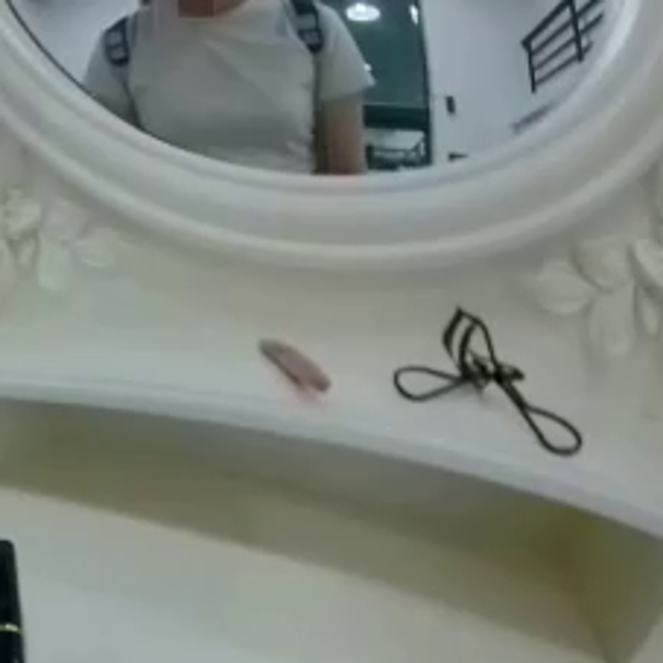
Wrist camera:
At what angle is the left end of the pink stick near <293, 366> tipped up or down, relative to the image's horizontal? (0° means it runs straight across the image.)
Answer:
40 degrees up.
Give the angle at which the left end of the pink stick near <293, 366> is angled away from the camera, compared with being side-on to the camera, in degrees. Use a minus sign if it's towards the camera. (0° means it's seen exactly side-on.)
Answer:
71
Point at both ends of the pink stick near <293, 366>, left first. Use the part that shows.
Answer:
<261, 340> and <325, 393>
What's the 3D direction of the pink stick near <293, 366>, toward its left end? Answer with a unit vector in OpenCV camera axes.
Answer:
[-0.34, -0.15, 0.93]
